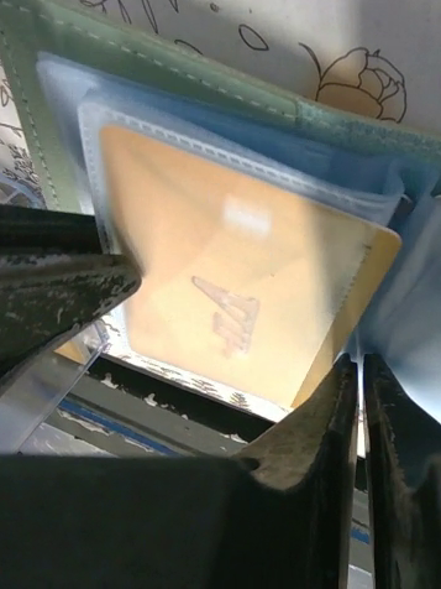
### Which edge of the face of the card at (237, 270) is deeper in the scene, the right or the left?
left

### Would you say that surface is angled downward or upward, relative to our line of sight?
down

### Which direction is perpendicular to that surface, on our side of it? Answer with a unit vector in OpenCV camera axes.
x=-0.37, y=0.74, z=-0.56

